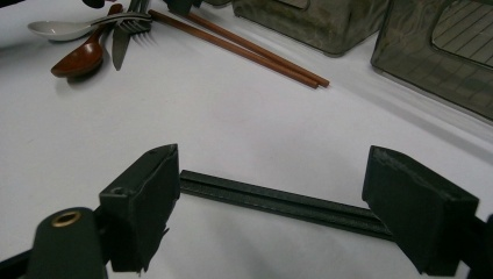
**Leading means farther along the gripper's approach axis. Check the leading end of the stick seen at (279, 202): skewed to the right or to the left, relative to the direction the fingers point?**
To the left.

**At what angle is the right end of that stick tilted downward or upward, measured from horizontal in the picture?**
Downward by 12 degrees.

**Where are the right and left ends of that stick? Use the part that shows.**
(393, 226) and (179, 180)

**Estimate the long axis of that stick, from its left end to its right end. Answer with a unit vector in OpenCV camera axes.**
(0.95, 0.15, -0.27)

